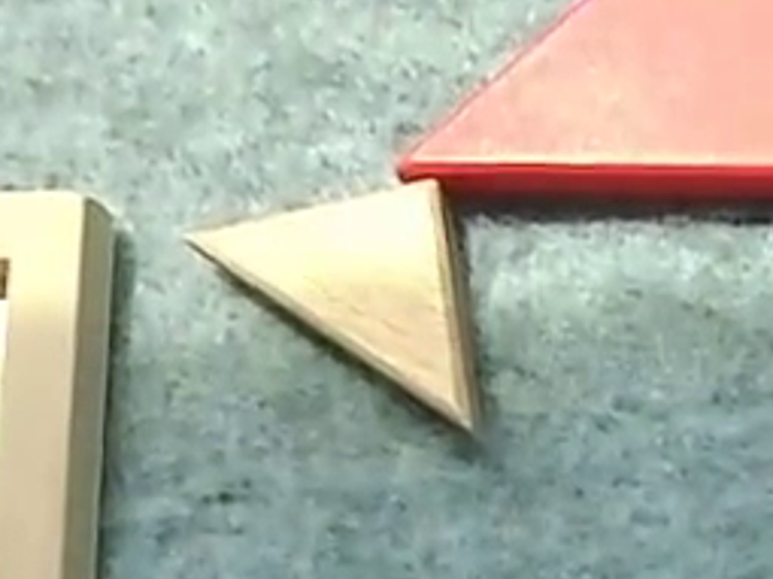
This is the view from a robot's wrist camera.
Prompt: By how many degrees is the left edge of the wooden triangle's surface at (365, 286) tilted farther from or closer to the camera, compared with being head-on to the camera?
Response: farther by 21 degrees

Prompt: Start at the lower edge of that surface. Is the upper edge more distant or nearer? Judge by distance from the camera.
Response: more distant

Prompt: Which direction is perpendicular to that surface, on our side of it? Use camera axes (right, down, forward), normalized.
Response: x=-0.33, y=-0.35, z=-0.88

